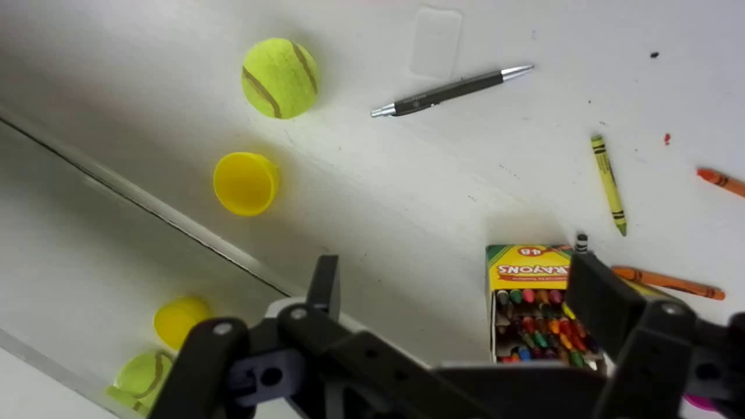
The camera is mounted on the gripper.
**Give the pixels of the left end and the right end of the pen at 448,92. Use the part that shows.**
371,117 and 533,65

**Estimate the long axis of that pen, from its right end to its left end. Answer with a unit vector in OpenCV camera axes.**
x=-0.93, y=0.24, z=0.27

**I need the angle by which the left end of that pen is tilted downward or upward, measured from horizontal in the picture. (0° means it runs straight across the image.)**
downward by 18 deg

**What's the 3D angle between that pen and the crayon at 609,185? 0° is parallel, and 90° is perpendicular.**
85 deg

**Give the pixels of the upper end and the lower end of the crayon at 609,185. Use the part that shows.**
595,134 and 624,236

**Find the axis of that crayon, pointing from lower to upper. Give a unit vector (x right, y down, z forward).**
x=-0.39, y=-0.89, z=-0.24

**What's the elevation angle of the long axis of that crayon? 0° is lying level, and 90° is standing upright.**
2 deg

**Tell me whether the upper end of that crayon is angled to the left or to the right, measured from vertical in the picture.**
to the left

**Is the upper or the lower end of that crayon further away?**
the lower end

